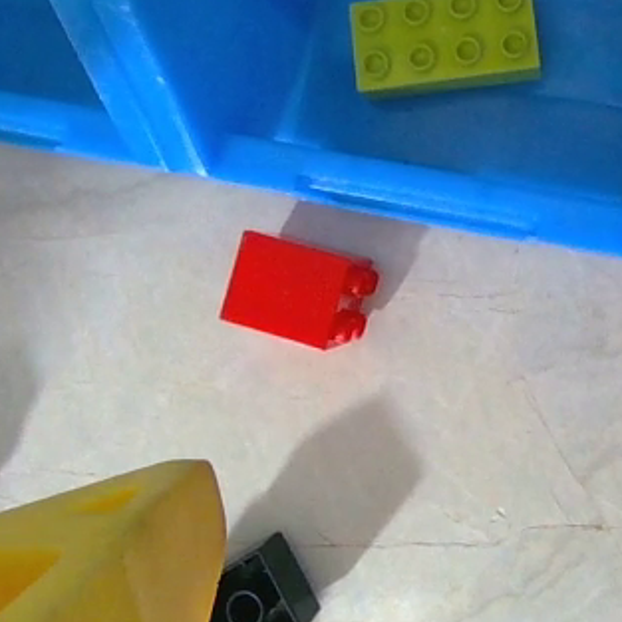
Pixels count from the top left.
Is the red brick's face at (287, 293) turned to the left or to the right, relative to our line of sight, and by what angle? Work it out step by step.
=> Normal (right, down, forward): [-0.32, 0.05, -0.94]
Result: To the left by 21 degrees.
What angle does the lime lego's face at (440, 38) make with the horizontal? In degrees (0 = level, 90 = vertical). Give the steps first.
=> Normal (right, down, forward): [-0.32, 0.08, -0.95]
Up: [-0.32, 0.06, -0.94]
Result: 1 degree.
